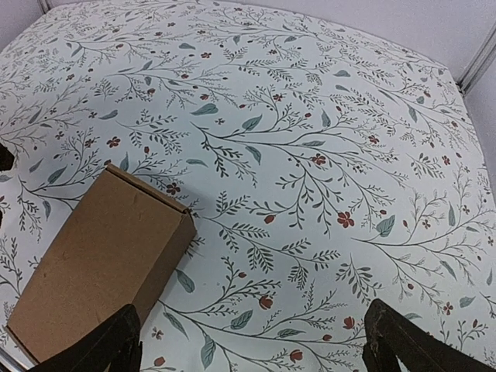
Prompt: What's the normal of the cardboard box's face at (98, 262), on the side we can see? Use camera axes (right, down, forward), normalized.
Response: x=0.04, y=-0.48, z=-0.88

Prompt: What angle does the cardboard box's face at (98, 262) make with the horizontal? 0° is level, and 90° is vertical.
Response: 1 degree.

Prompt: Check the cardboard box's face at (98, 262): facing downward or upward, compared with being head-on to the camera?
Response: Up.

